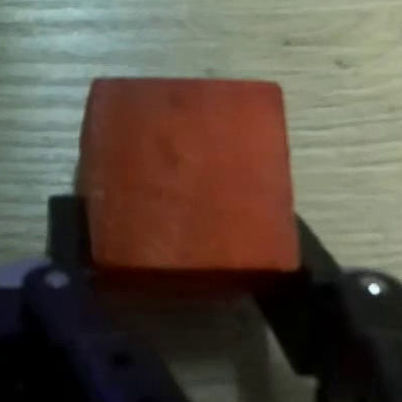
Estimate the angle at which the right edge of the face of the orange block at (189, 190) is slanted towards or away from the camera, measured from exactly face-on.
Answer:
13 degrees away from the camera
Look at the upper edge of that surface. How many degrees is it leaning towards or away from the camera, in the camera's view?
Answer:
21 degrees away from the camera
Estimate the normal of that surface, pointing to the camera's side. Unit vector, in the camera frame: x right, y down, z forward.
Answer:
(0.22, -0.34, -0.91)
